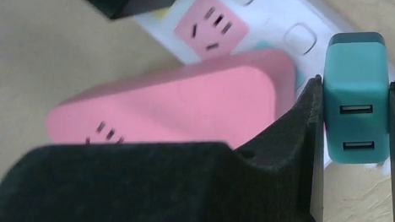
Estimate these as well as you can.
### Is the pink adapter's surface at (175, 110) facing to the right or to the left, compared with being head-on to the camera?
Left.

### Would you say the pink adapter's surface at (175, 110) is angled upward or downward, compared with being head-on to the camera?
Down.

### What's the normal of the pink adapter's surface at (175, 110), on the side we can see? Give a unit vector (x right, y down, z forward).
(-0.49, 0.38, -0.79)

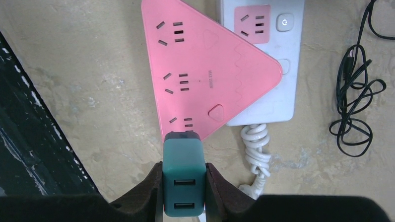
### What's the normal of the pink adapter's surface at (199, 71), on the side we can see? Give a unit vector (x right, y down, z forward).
(0.03, 0.34, -0.94)

